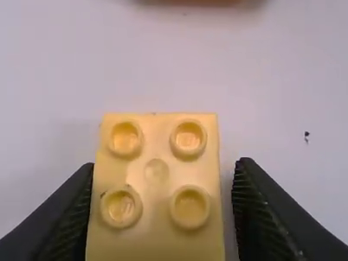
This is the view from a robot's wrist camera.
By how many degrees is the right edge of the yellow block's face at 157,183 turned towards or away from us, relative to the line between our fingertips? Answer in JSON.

{"direction": "away", "degrees": 1}

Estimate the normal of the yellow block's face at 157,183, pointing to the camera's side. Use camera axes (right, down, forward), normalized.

(0.03, -0.23, -0.97)

